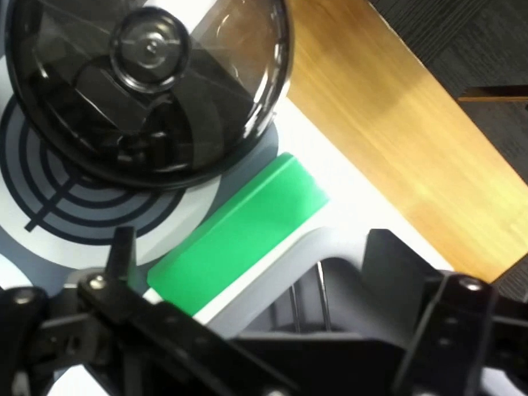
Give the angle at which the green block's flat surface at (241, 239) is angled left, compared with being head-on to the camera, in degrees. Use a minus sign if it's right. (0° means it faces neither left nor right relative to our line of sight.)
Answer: -13
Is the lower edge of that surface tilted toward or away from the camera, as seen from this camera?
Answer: Away from the camera.
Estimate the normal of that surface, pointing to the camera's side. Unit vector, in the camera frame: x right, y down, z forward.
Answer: [0.26, 0.27, -0.93]
